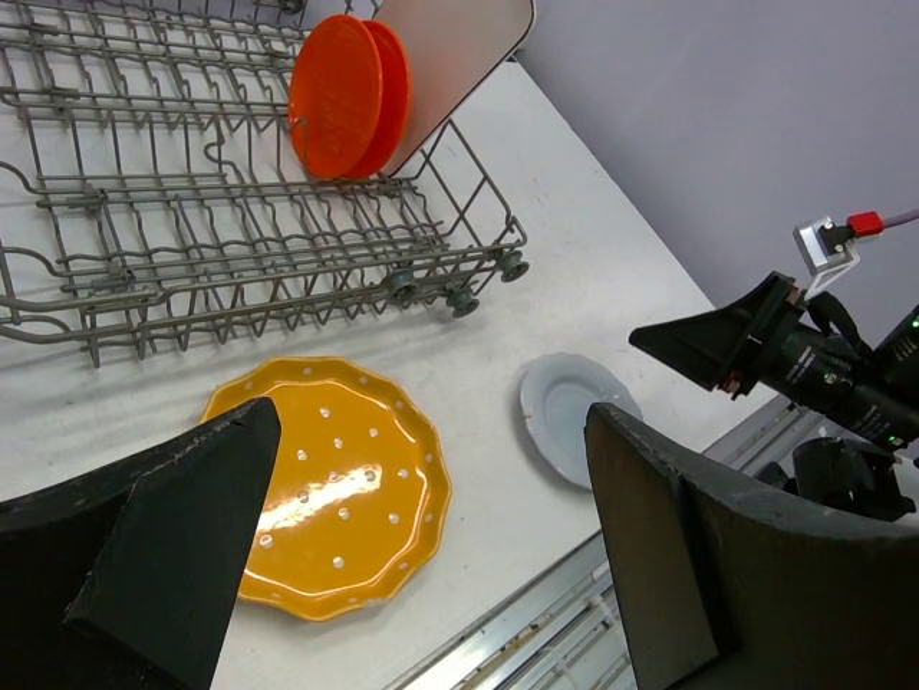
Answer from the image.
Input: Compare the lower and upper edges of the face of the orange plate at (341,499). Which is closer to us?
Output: lower
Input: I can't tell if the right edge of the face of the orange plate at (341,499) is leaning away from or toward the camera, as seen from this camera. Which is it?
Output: away
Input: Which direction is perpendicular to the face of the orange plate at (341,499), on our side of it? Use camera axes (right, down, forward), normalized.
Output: x=0.42, y=-0.51, z=-0.75
